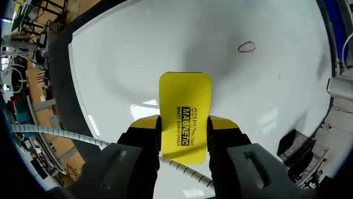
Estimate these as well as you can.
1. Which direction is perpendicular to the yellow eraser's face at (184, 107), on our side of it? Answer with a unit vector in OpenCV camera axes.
x=-0.05, y=0.16, z=-0.99
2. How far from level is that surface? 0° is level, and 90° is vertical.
7°
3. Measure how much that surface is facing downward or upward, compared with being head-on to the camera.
downward by 13°
